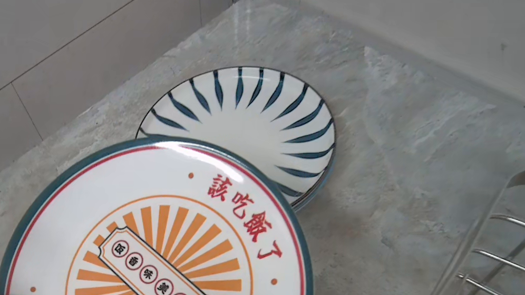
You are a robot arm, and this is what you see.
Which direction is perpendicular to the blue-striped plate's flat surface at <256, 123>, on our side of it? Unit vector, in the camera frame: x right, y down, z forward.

x=0.03, y=-0.70, z=-0.71

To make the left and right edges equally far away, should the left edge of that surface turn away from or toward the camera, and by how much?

Turn it 1° away from the camera

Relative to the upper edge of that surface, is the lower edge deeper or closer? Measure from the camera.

Closer

